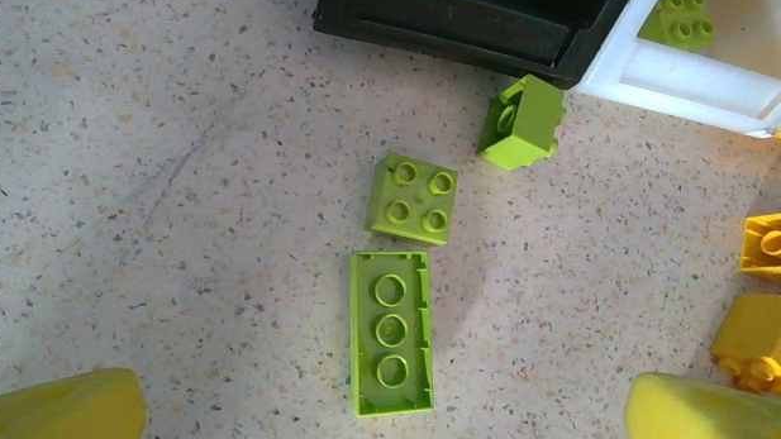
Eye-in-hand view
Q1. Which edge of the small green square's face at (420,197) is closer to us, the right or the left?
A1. the left edge

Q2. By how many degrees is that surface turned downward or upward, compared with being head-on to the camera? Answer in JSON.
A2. {"direction": "up", "degrees": 9}

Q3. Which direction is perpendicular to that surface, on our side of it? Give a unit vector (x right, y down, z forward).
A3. [0.26, -0.10, -0.96]

